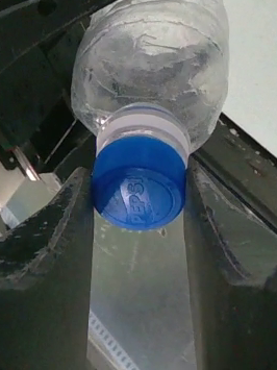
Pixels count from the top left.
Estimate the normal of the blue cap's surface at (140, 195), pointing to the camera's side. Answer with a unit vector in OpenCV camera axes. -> (-0.07, 0.51, -0.86)
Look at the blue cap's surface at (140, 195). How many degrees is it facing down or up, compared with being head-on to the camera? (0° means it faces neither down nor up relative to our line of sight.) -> Down by 32 degrees
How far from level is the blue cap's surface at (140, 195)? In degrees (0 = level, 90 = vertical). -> 37 degrees
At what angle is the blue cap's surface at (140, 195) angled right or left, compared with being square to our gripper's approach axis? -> Left by 4 degrees
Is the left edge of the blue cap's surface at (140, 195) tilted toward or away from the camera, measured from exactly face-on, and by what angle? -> Away by 5 degrees
